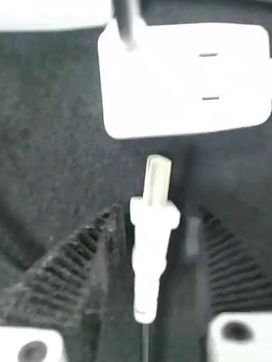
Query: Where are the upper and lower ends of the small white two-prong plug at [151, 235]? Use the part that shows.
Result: [157, 154] and [143, 323]
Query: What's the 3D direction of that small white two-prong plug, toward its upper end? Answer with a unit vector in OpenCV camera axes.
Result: x=0.07, y=-0.97, z=-0.24
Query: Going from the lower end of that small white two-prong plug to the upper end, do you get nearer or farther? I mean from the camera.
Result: nearer
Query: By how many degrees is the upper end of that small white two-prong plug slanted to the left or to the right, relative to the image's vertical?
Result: right by 5°
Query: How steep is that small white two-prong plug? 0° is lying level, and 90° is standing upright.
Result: 4°
